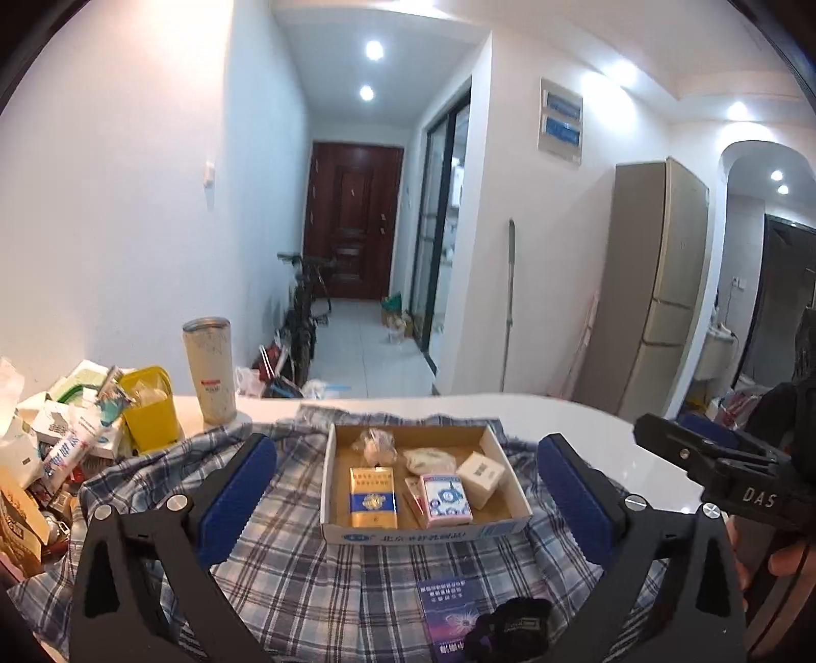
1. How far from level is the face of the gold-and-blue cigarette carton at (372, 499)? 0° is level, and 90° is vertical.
18°
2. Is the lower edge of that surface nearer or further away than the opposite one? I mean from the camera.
Nearer
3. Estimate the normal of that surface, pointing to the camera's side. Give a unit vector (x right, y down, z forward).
(0.10, -0.81, -0.58)
